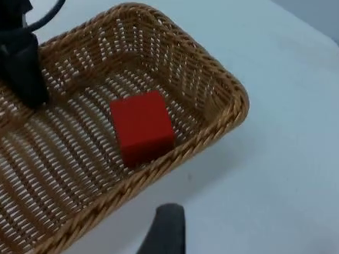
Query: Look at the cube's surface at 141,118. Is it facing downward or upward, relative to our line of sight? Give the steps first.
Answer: Normal (right, down, forward): x=-0.09, y=-0.51, z=-0.85
Result: upward
